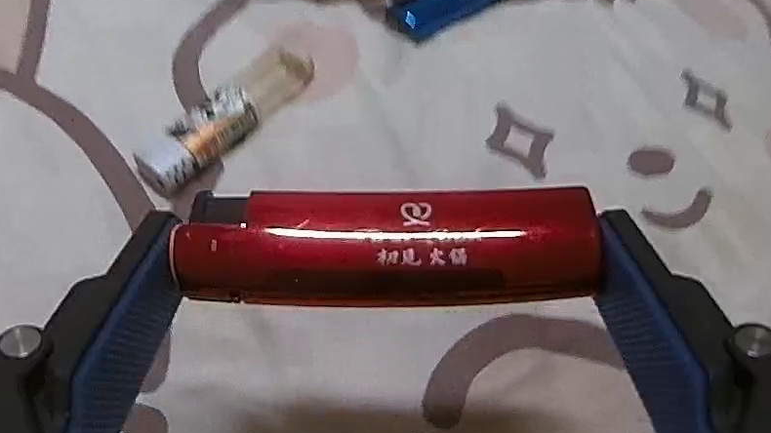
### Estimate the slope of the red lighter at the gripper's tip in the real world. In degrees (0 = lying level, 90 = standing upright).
6 degrees

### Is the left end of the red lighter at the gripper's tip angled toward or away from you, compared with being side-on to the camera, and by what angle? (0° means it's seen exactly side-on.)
0 degrees

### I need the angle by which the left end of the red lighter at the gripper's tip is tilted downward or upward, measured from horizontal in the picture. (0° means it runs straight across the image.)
downward by 1 degree

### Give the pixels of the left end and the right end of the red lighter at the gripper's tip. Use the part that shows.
(168, 247) and (605, 240)

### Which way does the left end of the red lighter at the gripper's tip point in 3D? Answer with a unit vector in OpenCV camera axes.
[-1.00, 0.02, 0.00]

